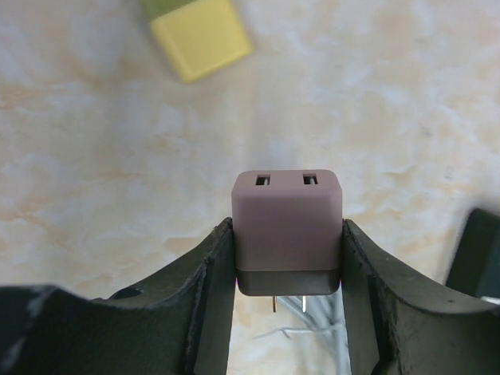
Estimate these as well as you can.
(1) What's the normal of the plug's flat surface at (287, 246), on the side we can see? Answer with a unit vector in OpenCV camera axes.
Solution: (-0.07, 0.30, -0.95)
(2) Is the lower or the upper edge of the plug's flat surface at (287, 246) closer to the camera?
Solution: upper
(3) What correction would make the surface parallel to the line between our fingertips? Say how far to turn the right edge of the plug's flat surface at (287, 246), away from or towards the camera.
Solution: turn it towards the camera by 2 deg
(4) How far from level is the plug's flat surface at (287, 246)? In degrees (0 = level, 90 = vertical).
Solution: 17 deg
